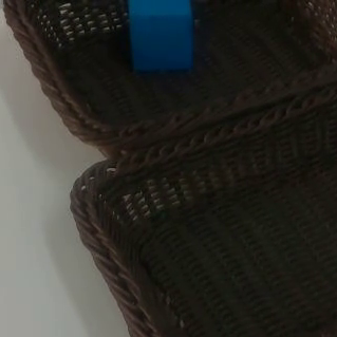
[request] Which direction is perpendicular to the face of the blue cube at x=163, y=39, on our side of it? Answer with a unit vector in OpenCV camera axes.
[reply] (0.09, 0.68, -0.73)
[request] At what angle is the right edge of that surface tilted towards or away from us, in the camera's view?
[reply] away from us by 5°
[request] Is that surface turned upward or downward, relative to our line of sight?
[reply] downward
